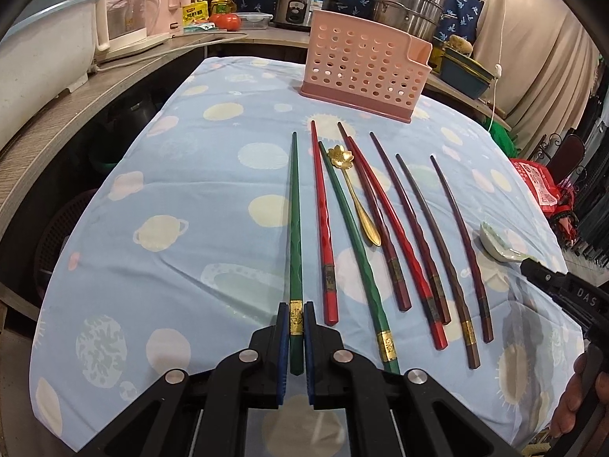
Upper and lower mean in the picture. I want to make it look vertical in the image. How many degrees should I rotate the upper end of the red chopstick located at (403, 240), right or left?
turn it 24° right
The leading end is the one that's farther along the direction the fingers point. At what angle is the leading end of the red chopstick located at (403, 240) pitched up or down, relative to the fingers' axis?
43° up
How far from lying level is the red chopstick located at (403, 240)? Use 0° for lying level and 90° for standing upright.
1°
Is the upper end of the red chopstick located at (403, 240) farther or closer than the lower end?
farther
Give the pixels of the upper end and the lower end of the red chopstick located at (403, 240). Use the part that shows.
(348, 137) and (443, 349)
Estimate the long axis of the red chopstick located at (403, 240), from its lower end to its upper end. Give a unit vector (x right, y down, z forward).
(-0.19, -0.80, 0.57)
